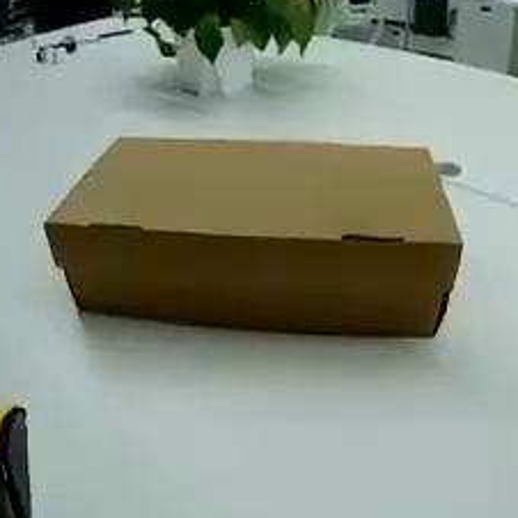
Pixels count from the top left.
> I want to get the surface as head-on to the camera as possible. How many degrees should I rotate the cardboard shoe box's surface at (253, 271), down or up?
turn it up by 41 deg
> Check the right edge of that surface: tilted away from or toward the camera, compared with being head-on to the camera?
toward
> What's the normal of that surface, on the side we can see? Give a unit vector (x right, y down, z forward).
x=-0.14, y=0.63, z=-0.76
